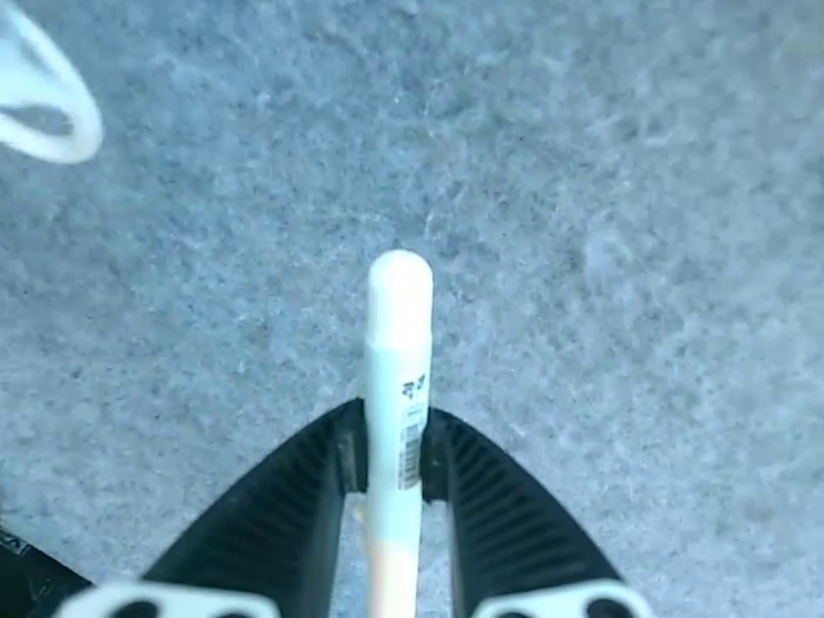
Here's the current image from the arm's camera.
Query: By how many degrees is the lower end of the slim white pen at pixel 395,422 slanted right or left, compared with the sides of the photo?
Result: 1° left.
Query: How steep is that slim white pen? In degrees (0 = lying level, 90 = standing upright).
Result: 1°.
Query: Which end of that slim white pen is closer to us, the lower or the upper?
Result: Upper.
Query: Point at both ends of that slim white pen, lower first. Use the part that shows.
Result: 390,617 and 399,250
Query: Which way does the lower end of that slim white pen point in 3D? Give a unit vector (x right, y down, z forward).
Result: (-0.03, 0.91, 0.41)
